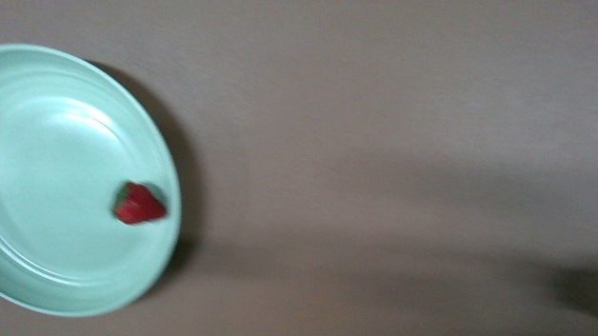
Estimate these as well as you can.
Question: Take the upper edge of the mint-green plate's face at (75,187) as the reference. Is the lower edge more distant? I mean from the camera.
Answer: Yes.

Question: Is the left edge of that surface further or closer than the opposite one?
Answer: Further.

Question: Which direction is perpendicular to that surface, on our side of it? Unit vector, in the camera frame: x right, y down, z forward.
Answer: (-0.10, 0.10, -0.99)

